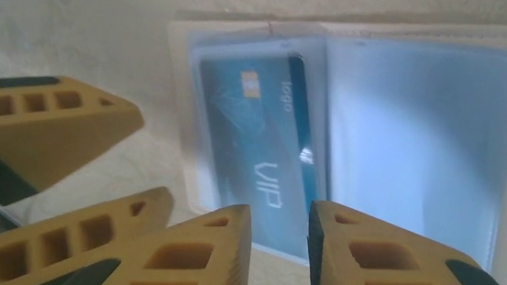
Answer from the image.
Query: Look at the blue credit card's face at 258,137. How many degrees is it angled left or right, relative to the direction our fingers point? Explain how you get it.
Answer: Normal (right, down, forward): [-0.61, 0.35, -0.71]
Fingers: [0.08, -0.58, 0.81]
Result: 34 deg left
